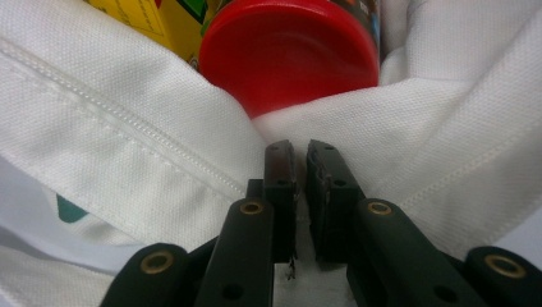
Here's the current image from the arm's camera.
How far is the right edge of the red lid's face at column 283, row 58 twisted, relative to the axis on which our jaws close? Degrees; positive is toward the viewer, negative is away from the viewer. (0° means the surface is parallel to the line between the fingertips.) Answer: 10
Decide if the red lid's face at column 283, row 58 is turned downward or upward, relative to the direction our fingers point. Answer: downward
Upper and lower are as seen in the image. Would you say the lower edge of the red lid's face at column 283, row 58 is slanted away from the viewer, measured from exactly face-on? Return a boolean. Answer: true
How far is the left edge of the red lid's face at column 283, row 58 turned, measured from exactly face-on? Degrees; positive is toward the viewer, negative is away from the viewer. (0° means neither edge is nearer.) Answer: -10
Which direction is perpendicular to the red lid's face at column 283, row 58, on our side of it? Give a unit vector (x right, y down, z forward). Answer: x=-0.17, y=0.83, z=-0.54
